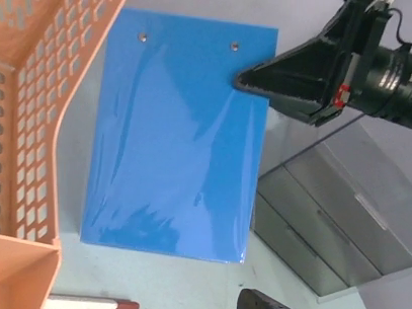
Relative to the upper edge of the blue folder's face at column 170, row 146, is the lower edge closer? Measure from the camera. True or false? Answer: true
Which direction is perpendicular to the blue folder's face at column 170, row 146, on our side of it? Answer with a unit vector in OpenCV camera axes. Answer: x=0.17, y=-0.24, z=-0.96
